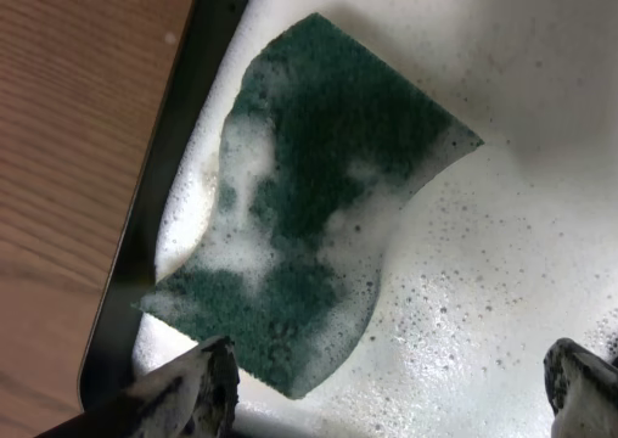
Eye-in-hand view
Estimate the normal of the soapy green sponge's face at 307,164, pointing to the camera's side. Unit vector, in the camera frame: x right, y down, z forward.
[-0.22, 0.19, -0.96]
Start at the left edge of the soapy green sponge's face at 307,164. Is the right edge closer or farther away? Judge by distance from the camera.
Closer.
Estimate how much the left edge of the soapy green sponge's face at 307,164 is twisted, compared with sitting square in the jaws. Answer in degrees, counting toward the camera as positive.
-1
